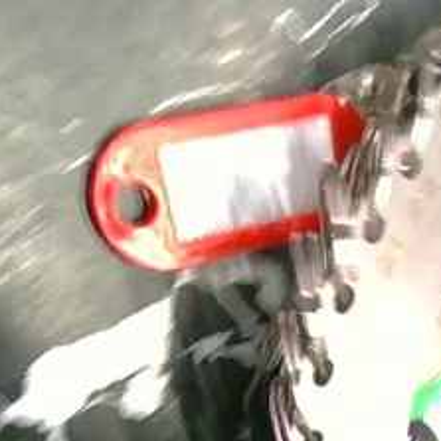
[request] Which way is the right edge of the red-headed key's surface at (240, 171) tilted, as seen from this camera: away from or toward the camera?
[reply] Away
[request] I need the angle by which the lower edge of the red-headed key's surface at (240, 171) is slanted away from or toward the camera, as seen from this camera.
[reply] Away by 2°
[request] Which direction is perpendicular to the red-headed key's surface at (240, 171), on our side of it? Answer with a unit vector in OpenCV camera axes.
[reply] (0.39, 0.07, -0.92)
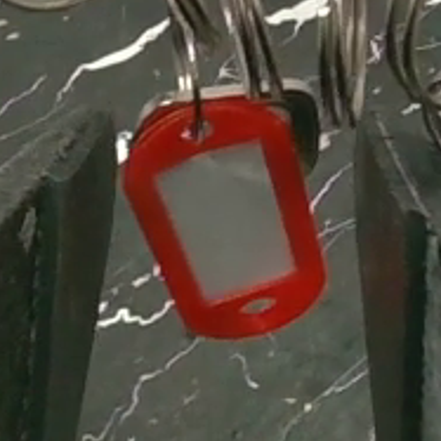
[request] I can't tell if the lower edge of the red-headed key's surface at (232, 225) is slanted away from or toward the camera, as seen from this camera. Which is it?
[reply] Away
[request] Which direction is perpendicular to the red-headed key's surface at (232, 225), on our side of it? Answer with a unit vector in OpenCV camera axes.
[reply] (0.03, 0.56, -0.83)
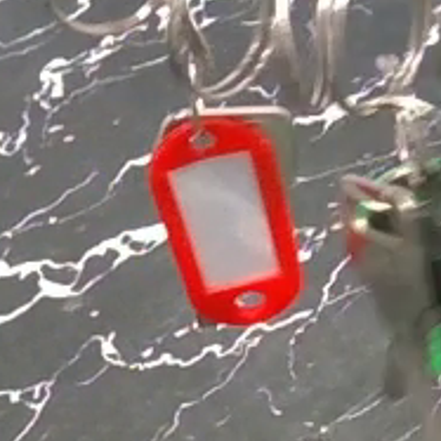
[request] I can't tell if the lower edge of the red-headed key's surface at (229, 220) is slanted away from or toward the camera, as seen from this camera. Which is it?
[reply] Away
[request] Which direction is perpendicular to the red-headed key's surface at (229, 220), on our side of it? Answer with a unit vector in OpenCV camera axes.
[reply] (0.00, 0.47, -0.88)
